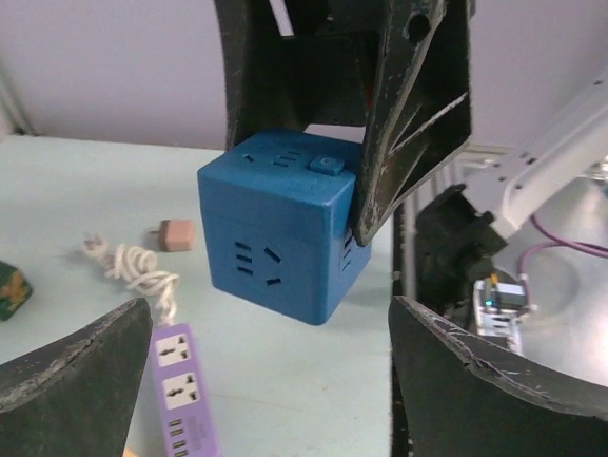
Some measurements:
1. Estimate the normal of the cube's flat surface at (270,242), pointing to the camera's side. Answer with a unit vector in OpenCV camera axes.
[-0.43, 0.42, -0.80]
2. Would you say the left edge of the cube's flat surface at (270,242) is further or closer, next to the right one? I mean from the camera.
further
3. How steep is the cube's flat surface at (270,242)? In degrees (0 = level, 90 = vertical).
73°
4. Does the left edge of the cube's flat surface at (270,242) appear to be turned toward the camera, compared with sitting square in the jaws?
no
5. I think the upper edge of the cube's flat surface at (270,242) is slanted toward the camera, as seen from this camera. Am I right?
yes
